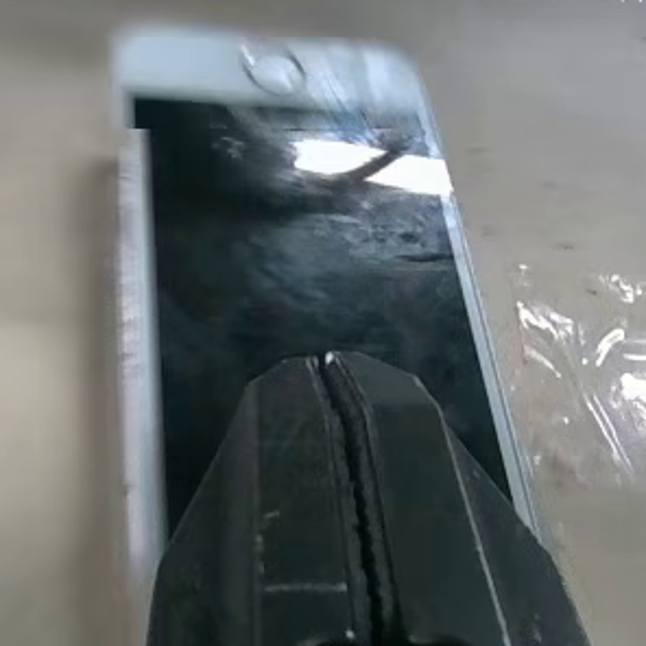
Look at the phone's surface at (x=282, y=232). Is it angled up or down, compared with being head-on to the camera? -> up
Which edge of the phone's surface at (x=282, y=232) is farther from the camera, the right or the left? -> the right edge
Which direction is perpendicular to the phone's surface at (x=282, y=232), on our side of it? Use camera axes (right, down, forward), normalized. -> x=0.28, y=-0.55, z=-0.79
